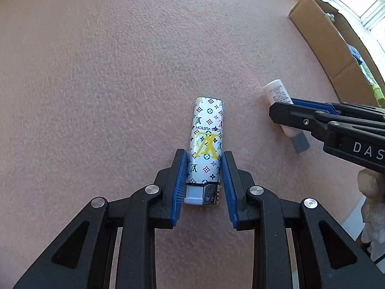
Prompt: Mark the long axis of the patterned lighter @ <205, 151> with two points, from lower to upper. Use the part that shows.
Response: <202, 205> and <209, 97>

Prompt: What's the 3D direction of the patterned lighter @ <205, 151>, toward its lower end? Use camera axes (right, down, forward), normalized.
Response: x=-0.09, y=0.96, z=-0.28

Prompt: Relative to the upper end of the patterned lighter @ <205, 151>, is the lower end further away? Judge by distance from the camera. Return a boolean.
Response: false

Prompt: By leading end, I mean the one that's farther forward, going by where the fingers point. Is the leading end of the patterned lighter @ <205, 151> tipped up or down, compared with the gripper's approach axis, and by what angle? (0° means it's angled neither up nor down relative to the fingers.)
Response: 47° up

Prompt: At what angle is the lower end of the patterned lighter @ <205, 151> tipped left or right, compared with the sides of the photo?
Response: 4° left

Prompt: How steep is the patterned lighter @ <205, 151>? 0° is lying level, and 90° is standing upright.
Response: 1°

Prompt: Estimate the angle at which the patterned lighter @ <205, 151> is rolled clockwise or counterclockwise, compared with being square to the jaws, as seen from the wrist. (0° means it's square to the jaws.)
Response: 5° clockwise

